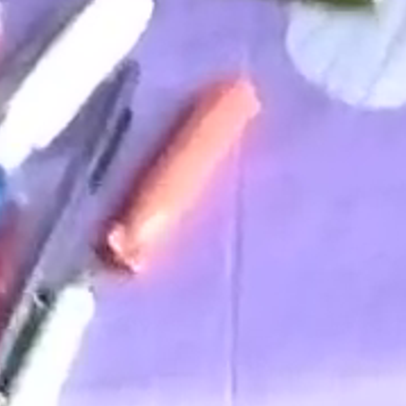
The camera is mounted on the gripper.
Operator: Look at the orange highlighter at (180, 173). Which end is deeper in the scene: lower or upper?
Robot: Upper.
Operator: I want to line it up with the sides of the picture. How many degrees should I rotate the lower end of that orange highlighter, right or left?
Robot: Turn it 34° right.
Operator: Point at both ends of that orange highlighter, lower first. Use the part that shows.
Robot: (115, 267) and (245, 78)
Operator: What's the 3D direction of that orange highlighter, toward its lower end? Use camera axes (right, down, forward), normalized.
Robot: (-0.45, 0.70, -0.55)
